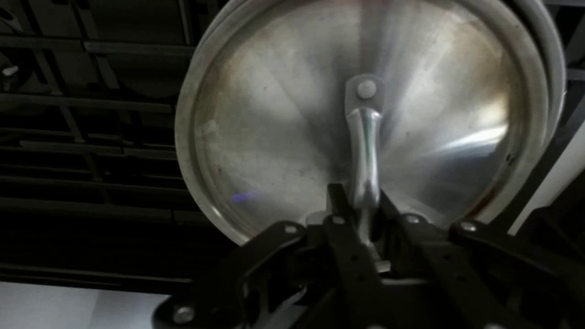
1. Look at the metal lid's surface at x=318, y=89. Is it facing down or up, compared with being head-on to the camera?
Down.
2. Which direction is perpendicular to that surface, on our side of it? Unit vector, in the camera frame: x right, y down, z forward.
x=-0.08, y=0.49, z=-0.87
